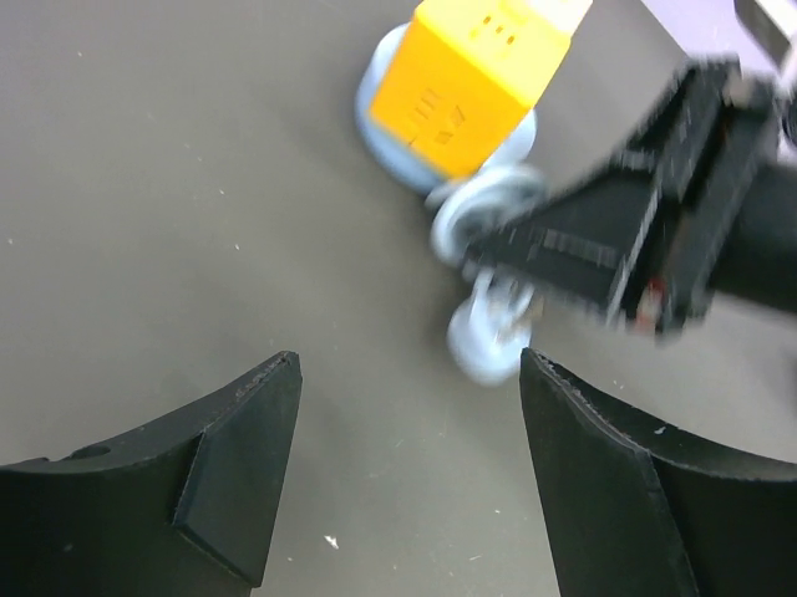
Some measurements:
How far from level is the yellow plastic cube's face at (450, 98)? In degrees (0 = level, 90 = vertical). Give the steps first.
Normal (right, down, forward): (-0.43, 0.74, -0.52)
Up: (0.39, -0.34, -0.86)
Result: 88°
